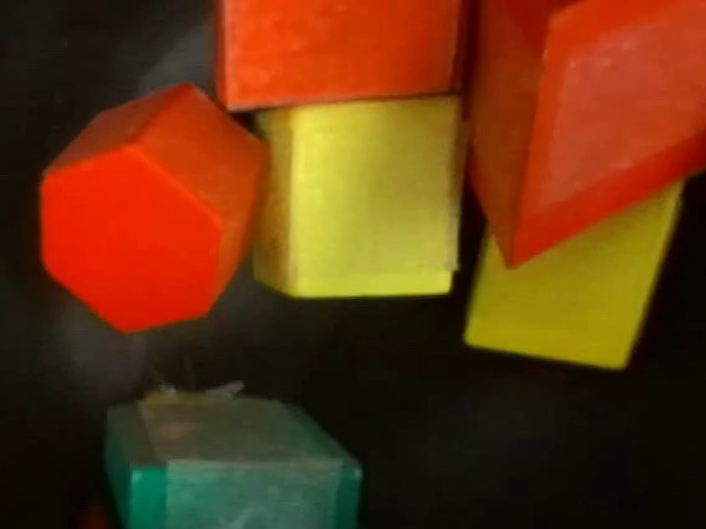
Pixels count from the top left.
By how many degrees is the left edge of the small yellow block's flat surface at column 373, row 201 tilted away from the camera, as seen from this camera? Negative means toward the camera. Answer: -10
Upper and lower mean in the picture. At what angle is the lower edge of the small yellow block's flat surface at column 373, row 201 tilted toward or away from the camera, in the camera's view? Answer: away from the camera by 11°
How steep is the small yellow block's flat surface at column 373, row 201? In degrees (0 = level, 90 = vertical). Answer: 5°
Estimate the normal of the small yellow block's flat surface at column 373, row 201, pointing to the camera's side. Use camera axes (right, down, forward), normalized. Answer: (0.15, 0.24, -0.96)
